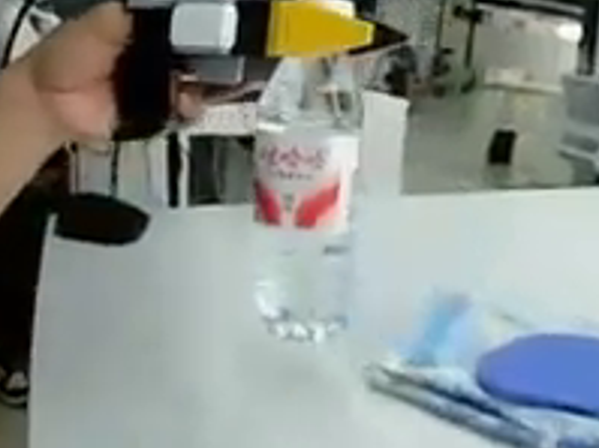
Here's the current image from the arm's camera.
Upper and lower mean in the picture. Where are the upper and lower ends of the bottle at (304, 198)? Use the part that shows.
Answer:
(315, 56) and (301, 340)
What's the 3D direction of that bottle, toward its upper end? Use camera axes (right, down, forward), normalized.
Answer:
(0.04, -0.94, -0.34)
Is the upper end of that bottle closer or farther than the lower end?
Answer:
closer
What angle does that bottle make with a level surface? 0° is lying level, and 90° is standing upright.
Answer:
86°
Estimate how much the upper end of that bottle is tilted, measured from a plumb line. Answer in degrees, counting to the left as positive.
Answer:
1
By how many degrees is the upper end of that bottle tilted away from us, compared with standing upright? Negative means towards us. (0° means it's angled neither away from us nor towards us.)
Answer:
-4
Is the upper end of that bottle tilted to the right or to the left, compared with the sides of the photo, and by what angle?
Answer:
3° right
